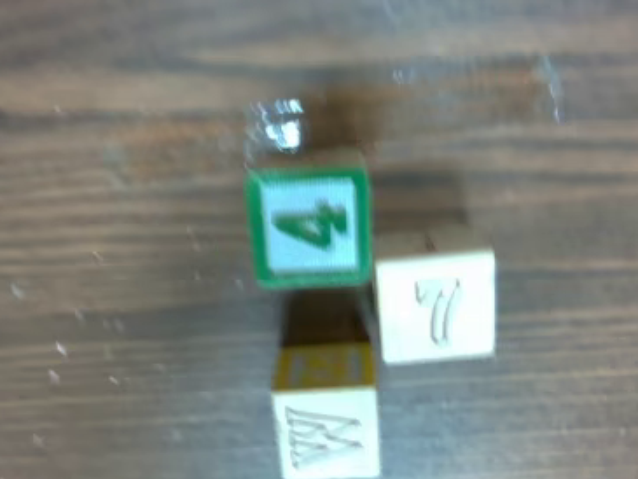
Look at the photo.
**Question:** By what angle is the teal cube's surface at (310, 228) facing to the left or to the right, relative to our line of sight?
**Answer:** To the left by 3 deg.

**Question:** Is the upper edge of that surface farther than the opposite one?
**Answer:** No.

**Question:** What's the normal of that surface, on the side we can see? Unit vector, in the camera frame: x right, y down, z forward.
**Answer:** x=-0.04, y=0.22, z=-0.97

